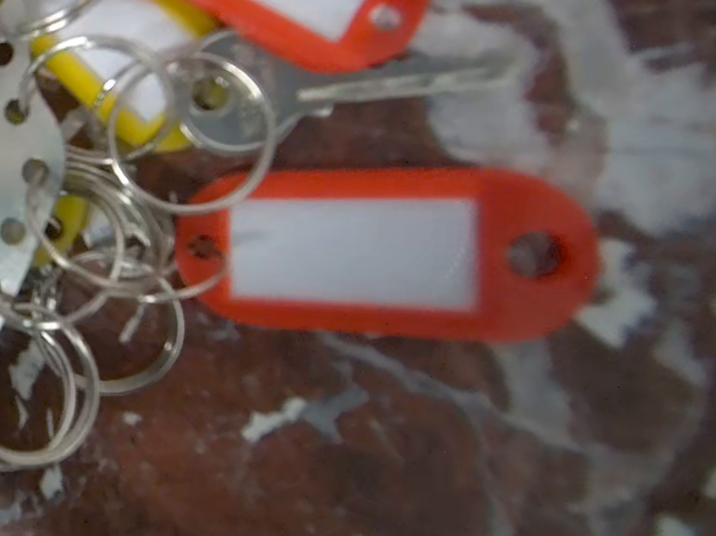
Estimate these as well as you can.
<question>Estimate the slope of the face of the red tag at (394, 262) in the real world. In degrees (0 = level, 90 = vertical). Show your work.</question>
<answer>Normal (right, down, forward): [0.25, 0.14, -0.96]
Up: [0.25, 0.16, -0.96]
Result: 1°</answer>
